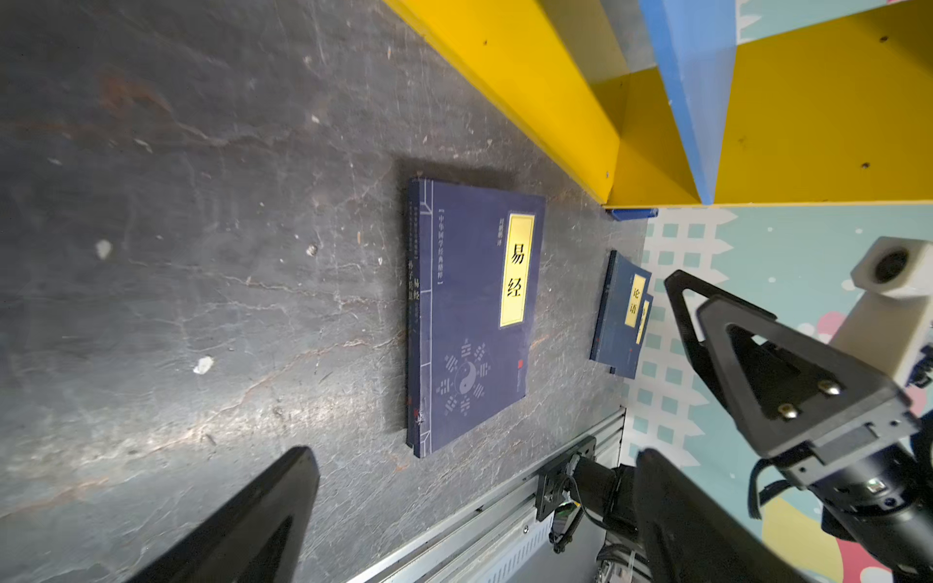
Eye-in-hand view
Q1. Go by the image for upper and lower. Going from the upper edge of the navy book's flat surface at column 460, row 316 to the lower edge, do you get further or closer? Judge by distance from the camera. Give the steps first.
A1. Normal (right, down, forward): (0.69, 0.16, -0.71)
Result: further

